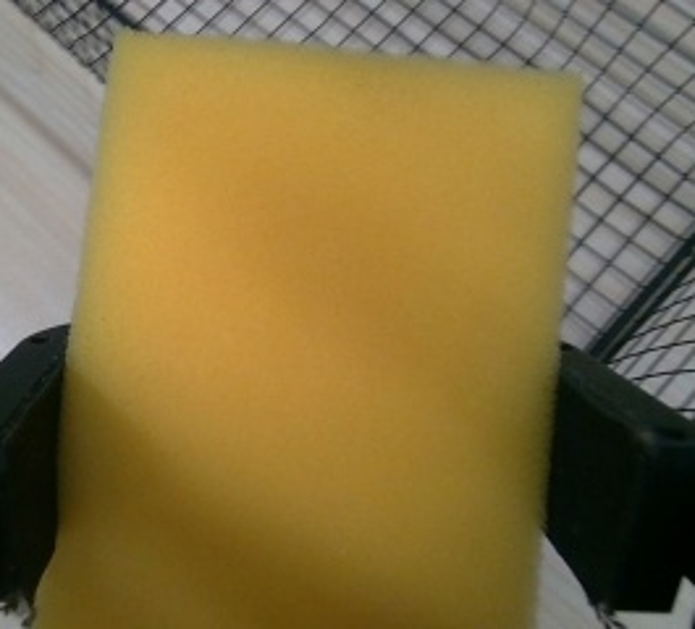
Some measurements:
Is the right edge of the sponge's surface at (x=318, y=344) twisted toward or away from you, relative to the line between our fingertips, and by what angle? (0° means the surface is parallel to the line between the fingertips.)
2° toward
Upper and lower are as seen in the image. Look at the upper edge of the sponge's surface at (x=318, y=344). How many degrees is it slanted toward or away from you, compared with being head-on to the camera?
3° toward
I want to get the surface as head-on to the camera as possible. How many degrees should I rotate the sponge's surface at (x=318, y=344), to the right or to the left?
turn it 7° left
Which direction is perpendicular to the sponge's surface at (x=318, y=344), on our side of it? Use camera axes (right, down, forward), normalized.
x=0.16, y=0.01, z=-0.99
